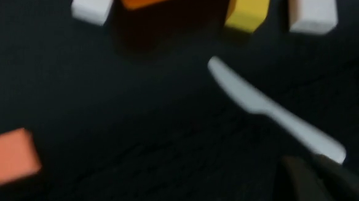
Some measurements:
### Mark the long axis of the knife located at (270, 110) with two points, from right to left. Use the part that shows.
(344, 160) and (205, 66)

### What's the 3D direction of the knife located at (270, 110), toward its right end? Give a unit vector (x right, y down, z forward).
[0.82, 0.57, -0.02]

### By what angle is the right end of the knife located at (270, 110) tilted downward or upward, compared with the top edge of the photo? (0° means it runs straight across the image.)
34 deg downward

